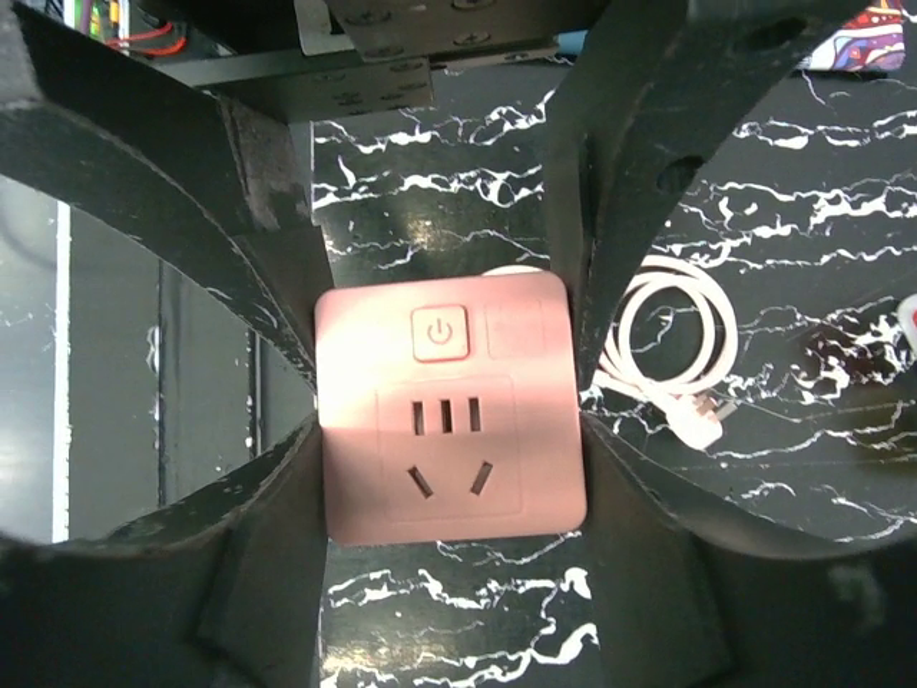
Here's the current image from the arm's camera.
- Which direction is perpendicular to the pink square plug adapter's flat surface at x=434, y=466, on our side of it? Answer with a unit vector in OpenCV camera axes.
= x=-0.08, y=-0.09, z=-0.99
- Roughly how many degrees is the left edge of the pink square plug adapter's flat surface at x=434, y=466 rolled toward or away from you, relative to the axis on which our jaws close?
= Away from me by 4°.
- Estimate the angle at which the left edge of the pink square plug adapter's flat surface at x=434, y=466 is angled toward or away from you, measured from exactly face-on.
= Away from me by 7°.
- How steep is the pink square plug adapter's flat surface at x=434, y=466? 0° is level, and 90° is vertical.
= 8°.
